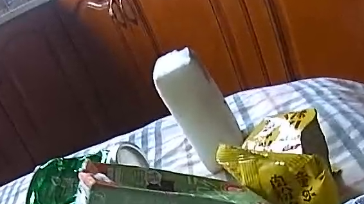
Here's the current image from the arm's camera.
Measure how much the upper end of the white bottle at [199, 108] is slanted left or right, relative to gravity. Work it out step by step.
Ends: upper [166, 54]; lower [231, 165]
Axis, lower to upper (right, down, forward): (-0.48, -0.82, -0.30)
Up: (-0.34, -0.90, -0.28)
Result: 9° left.
